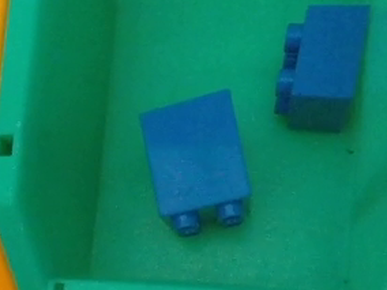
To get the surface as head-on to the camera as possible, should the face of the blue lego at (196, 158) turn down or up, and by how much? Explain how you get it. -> Normal (right, down, forward): (-0.12, -0.30, -0.95)
Result: turn it 16° down
